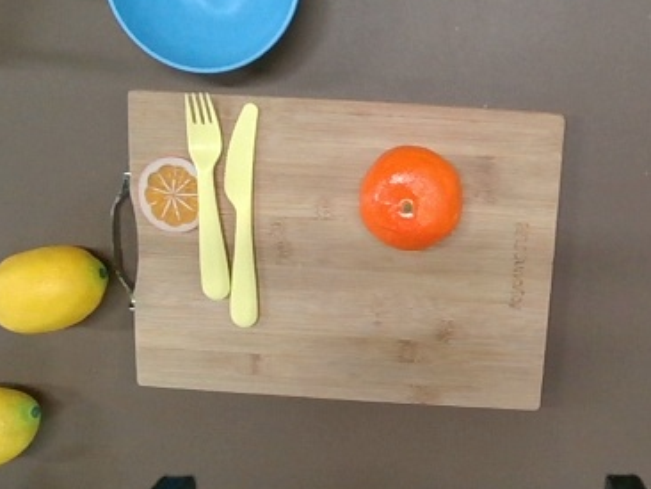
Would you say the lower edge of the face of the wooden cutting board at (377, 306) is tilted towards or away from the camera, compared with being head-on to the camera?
Away.

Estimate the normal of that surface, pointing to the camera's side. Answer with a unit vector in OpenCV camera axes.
(-0.18, 0.20, -0.96)

